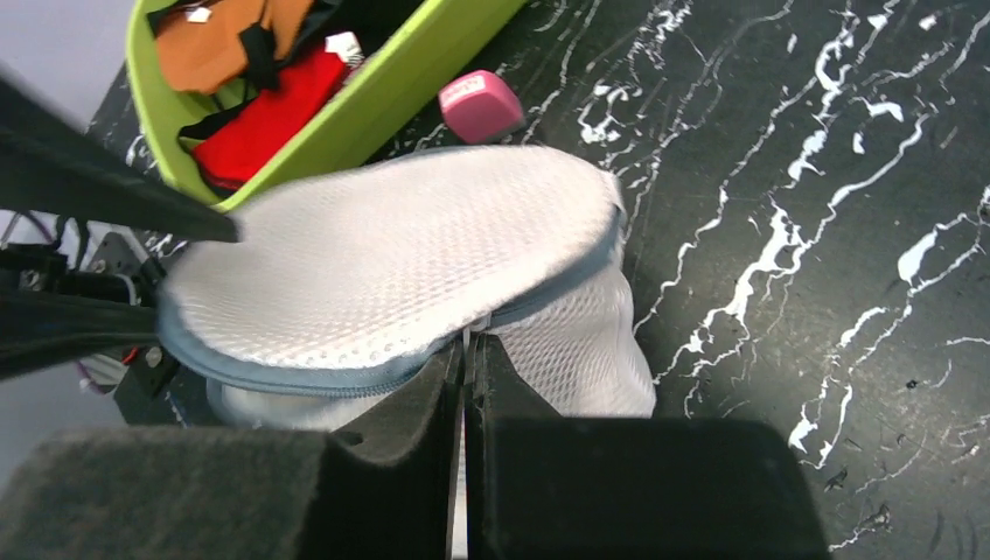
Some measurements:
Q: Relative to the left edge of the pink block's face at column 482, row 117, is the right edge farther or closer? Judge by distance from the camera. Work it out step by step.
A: Normal (right, down, forward): x=0.18, y=0.92, z=-0.35
Result: farther
